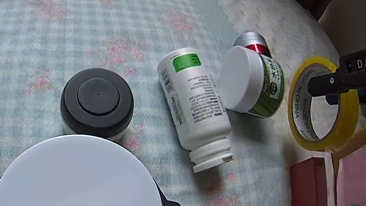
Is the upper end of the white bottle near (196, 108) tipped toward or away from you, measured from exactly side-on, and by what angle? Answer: 14 degrees away
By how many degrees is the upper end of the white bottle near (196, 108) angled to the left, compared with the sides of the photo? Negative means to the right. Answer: 18
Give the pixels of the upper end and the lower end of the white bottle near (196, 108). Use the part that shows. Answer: (174, 50) and (213, 167)
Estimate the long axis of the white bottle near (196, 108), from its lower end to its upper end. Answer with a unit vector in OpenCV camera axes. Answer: (-0.31, -0.91, 0.26)
